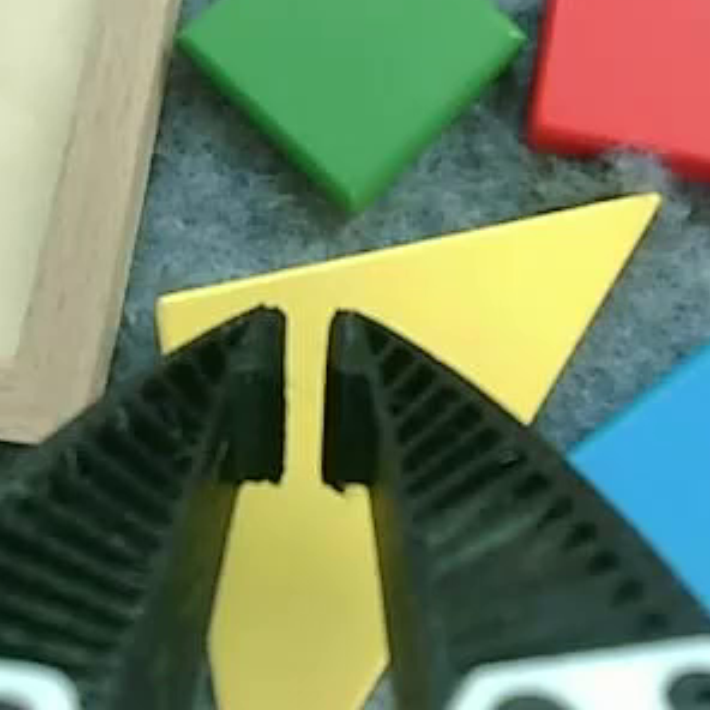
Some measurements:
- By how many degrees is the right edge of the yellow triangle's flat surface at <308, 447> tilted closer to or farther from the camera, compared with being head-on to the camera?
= Closer by 2°.
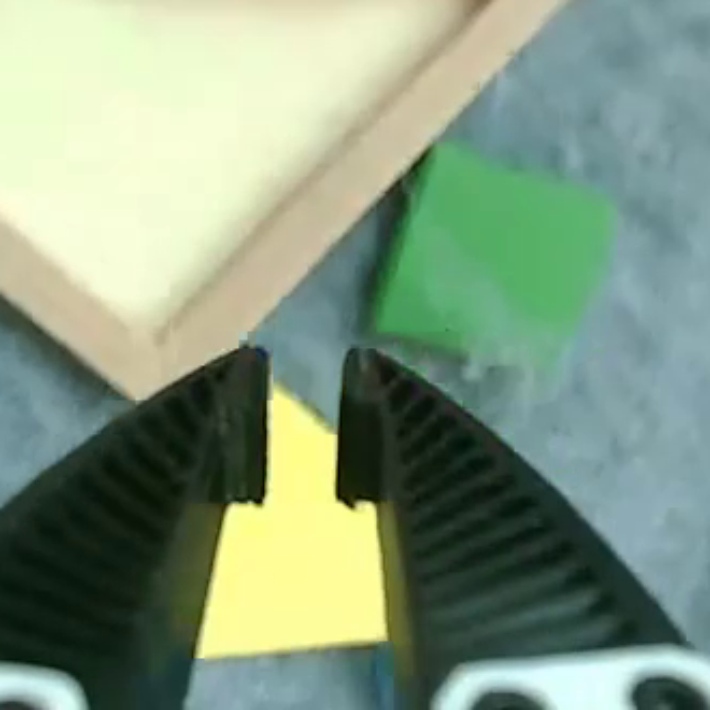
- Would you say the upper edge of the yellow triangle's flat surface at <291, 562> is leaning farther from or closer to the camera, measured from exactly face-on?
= Closer.
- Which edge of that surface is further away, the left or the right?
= Right.
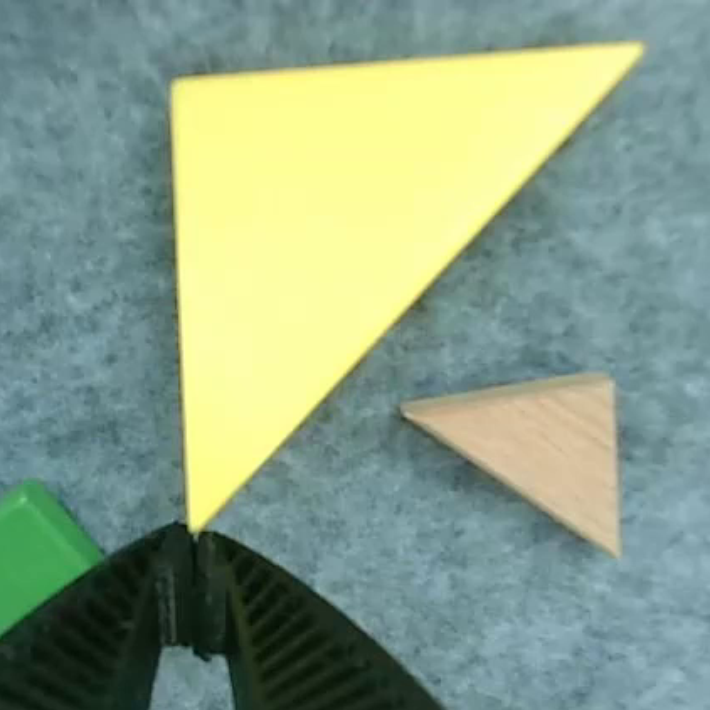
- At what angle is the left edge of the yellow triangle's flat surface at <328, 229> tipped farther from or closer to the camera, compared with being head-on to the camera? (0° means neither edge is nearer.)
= Closer by 3°.
